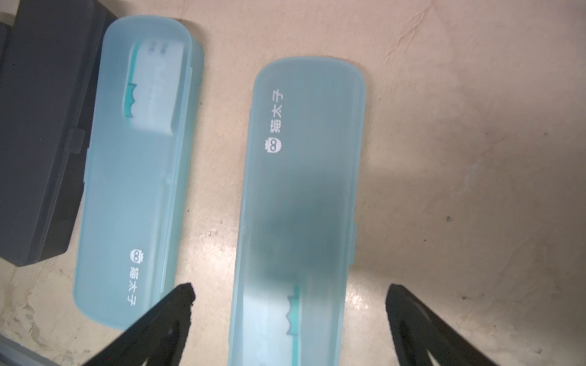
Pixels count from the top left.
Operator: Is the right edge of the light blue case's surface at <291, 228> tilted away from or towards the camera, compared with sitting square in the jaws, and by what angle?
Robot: 7 degrees towards
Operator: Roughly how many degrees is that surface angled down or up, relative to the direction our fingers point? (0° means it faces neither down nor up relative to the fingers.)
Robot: 26 degrees up
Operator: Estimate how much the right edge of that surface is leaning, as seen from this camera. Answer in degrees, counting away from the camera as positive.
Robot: -7
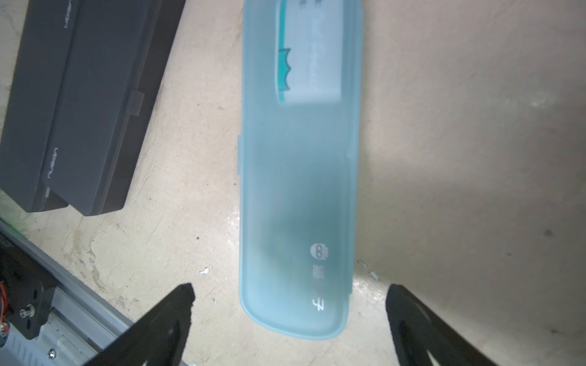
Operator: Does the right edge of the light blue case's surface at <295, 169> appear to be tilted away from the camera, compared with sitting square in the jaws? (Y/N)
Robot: N
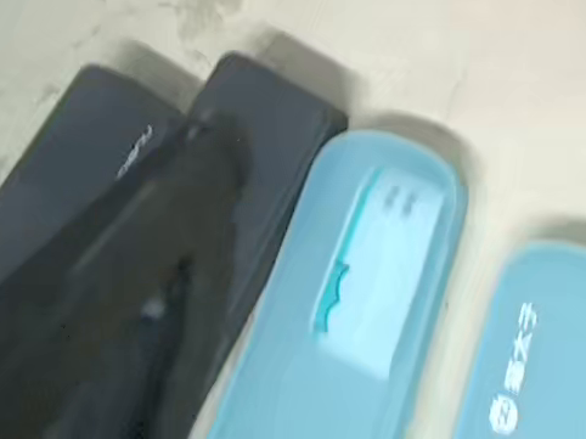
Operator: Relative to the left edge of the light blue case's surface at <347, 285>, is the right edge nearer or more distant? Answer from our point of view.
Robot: Nearer
